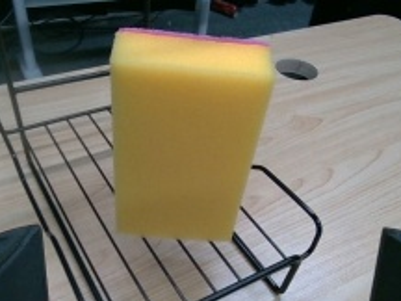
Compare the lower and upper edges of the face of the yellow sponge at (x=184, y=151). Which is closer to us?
Upper

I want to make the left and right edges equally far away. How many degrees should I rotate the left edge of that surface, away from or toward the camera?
0 degrees

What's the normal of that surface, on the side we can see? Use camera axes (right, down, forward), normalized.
(0.03, 0.60, -0.80)

